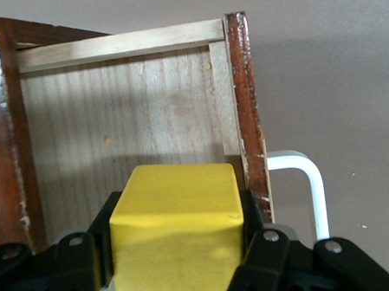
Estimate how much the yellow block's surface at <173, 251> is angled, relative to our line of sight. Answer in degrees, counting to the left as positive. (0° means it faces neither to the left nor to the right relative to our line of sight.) 6
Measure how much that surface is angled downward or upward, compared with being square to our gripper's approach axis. 0 deg
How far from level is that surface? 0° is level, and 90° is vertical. 7 deg
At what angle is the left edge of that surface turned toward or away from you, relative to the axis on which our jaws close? Away from me by 1 deg
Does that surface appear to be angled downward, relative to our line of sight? Yes
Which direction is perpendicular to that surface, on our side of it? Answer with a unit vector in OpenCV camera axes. x=-0.04, y=0.30, z=-0.95
